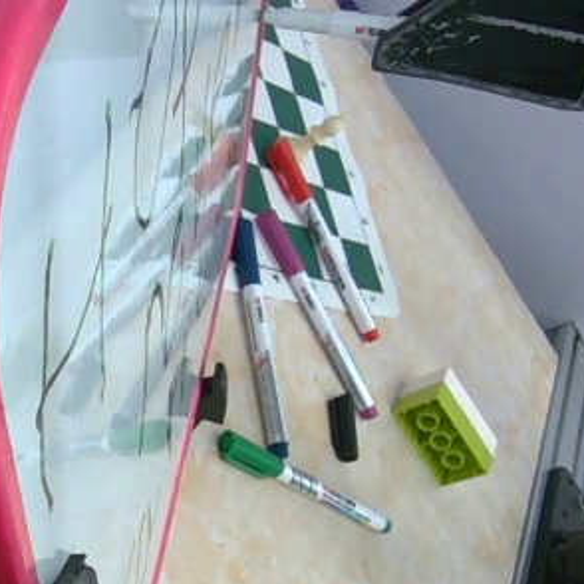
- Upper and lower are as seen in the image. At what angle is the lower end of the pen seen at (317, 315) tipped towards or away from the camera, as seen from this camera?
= Away from the camera by 6°.
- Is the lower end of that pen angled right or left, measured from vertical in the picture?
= Right.
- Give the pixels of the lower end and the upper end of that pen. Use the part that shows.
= (372, 419) and (262, 212)
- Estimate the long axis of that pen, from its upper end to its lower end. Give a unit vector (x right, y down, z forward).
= (0.48, 0.88, 0.06)
